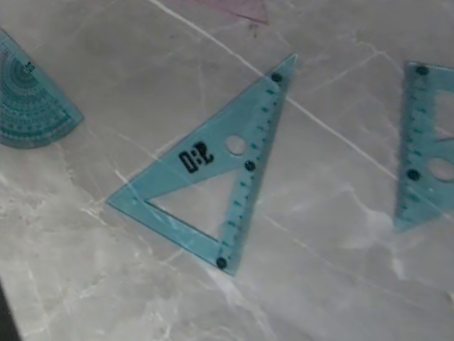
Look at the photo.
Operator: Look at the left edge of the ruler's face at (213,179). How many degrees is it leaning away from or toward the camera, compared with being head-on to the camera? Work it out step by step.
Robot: Normal (right, down, forward): (0.03, -0.15, -0.99)
Result: toward the camera by 1 degree
